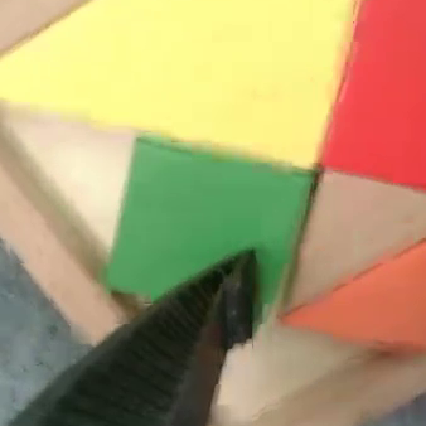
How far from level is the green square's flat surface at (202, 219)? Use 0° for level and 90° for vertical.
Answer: 3°
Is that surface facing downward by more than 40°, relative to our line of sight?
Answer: nope
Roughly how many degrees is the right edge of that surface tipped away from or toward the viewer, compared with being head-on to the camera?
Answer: toward by 4°
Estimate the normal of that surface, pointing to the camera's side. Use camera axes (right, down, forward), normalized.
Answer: (-0.05, 0.36, -0.93)
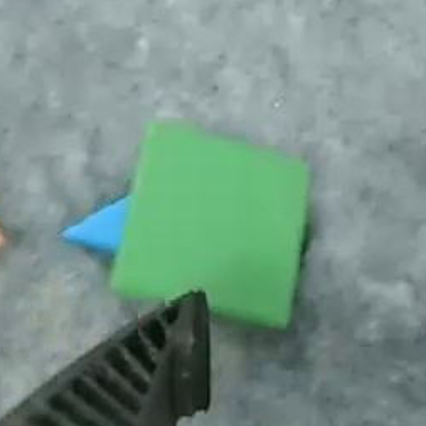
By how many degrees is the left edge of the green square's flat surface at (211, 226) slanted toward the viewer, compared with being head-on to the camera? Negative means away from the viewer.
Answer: 10
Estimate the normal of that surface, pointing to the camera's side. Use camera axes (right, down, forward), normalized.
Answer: (0.18, -0.16, -0.97)
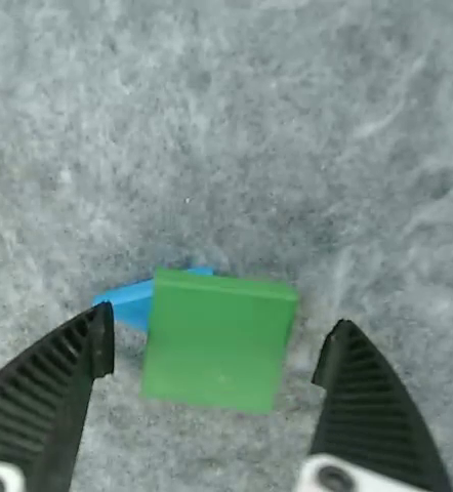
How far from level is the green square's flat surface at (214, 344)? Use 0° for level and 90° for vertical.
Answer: 3°
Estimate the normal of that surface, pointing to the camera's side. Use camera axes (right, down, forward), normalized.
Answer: (0.11, 0.27, -0.96)
